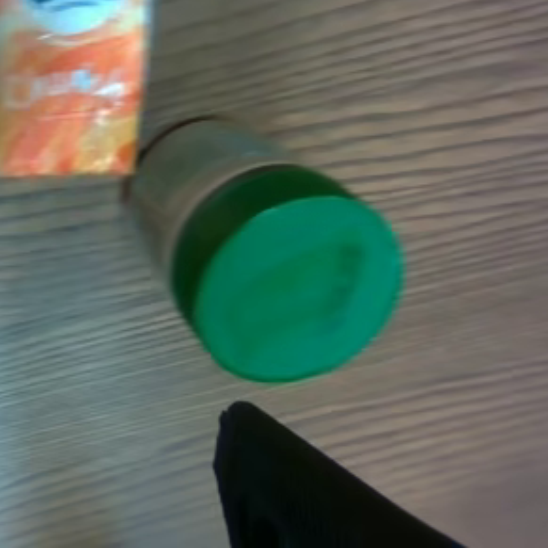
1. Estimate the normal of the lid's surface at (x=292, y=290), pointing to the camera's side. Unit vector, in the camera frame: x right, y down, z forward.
[0.41, 0.43, -0.80]
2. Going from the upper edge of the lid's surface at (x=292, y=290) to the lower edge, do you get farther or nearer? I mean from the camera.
Farther
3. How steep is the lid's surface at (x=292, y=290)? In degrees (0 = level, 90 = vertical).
4 degrees
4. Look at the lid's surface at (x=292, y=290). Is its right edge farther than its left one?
Yes
